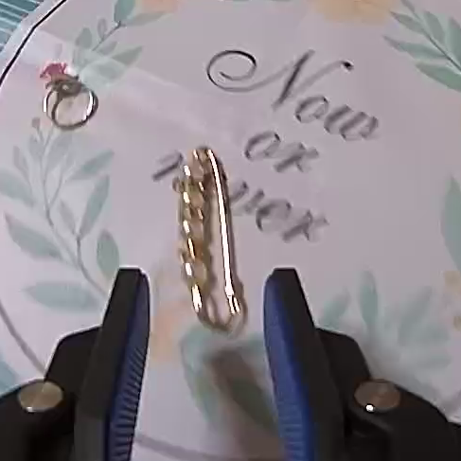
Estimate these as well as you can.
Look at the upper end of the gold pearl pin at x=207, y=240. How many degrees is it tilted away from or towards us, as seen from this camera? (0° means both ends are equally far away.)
19° away.
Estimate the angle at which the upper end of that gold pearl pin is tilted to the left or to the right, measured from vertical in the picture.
7° left.
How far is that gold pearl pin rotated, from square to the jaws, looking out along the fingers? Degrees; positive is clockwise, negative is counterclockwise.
-9
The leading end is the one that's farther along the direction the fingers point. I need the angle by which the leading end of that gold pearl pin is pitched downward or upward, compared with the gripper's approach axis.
46° up.
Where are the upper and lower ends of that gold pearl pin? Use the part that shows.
x=197, y=147 and x=218, y=332
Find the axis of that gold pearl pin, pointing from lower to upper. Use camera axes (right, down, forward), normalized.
x=-0.12, y=-0.94, z=0.32
